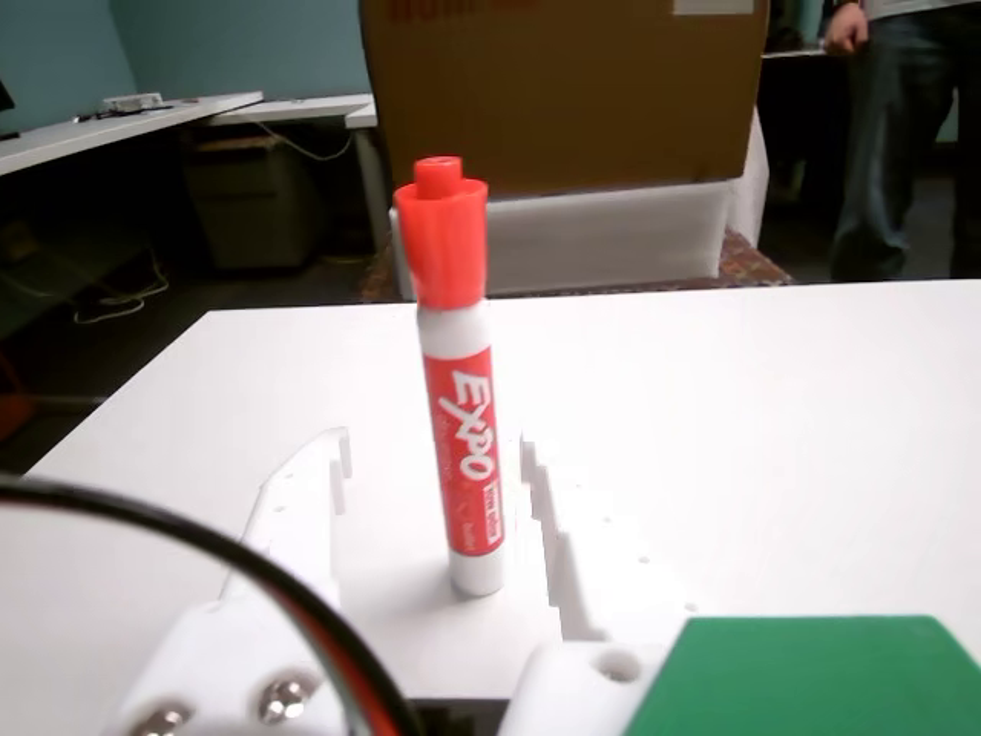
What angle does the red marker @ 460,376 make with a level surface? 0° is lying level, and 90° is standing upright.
88 deg
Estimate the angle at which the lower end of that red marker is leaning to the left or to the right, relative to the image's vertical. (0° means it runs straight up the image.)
5 deg right
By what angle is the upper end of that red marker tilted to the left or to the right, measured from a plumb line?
2 deg right
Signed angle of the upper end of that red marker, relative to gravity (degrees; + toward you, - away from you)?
1
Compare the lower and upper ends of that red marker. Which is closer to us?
upper
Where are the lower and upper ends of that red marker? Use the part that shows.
480,595 and 439,157
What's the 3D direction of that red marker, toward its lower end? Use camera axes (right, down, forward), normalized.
x=0.04, y=0.83, z=0.56
